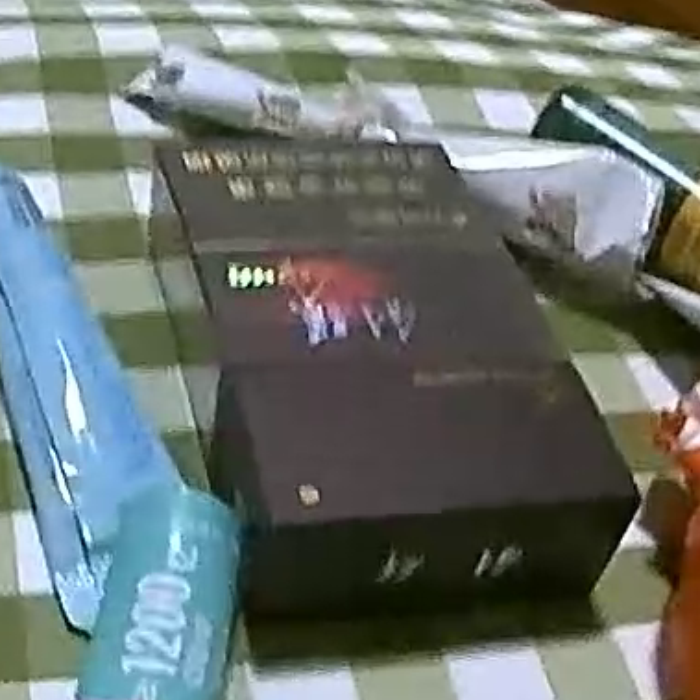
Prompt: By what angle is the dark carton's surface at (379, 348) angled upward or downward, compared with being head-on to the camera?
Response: 49 deg upward.

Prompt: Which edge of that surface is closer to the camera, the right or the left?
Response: The left edge.

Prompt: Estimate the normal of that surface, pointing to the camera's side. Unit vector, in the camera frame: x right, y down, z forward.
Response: [0.19, -0.73, -0.65]

